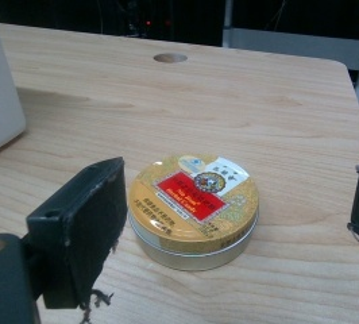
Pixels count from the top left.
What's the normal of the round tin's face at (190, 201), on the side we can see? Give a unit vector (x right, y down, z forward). [-0.01, -0.80, -0.60]
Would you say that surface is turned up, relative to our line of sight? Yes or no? Yes.
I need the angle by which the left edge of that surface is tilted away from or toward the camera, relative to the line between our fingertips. Toward the camera by 2°.
